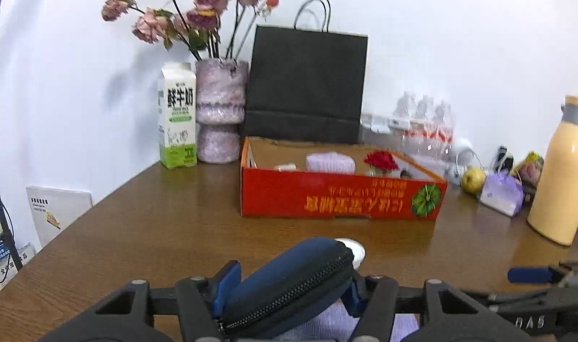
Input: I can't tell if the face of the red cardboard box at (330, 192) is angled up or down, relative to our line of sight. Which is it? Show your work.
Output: Normal (right, down, forward): x=0.11, y=0.33, z=-0.94
Result: down
